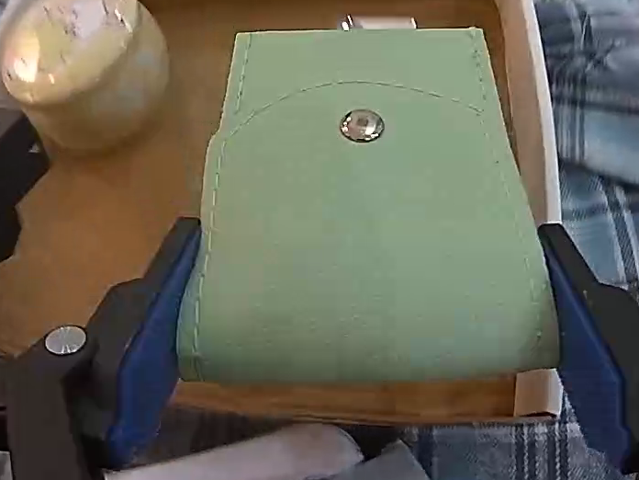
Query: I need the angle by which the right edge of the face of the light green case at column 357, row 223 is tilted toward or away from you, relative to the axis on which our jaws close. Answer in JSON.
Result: {"direction": "toward", "degrees": 1}
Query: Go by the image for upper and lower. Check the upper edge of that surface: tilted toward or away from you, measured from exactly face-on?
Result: away
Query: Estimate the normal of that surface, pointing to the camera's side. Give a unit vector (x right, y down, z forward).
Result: (-0.08, -0.51, -0.86)
